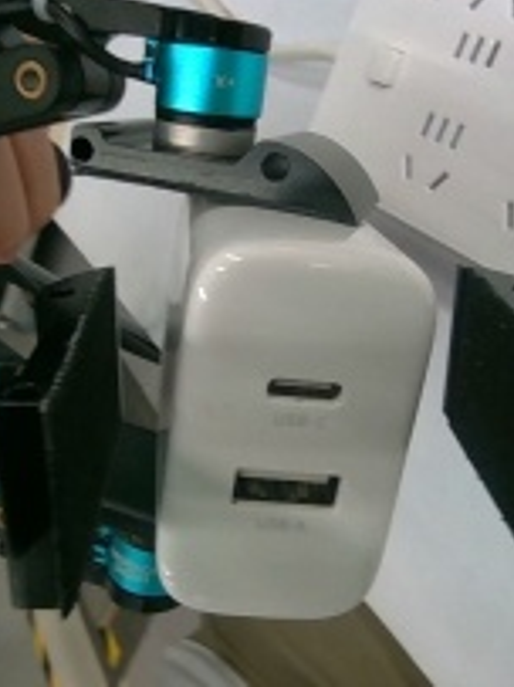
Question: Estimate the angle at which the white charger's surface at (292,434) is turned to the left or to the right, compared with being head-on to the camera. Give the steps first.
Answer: Normal (right, down, forward): (-0.05, 0.33, -0.94)
Result: 0°

